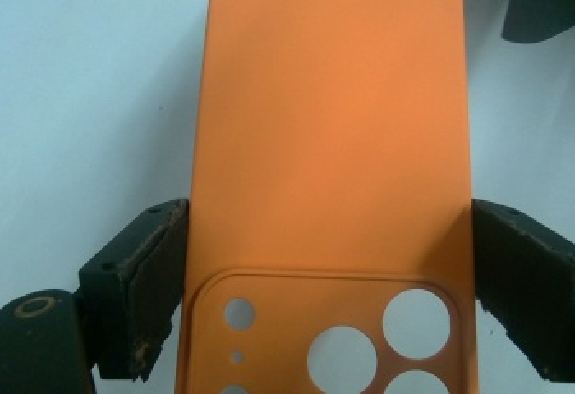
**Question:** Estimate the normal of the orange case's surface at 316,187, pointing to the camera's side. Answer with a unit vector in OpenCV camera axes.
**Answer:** x=0.00, y=-0.17, z=-0.99

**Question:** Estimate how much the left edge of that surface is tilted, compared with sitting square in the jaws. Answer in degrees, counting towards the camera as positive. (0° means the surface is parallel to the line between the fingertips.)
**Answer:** 1

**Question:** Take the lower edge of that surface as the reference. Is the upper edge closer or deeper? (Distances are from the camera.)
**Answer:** Deeper

